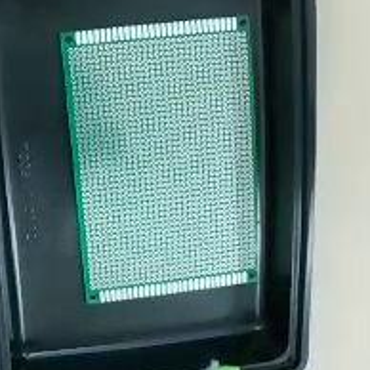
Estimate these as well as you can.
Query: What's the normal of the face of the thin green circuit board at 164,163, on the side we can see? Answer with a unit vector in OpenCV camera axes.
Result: (0.25, 0.29, -0.92)
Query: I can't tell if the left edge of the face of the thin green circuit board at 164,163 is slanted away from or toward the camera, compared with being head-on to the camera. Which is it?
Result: Toward the camera
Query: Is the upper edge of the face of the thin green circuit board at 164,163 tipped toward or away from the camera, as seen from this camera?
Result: Toward the camera
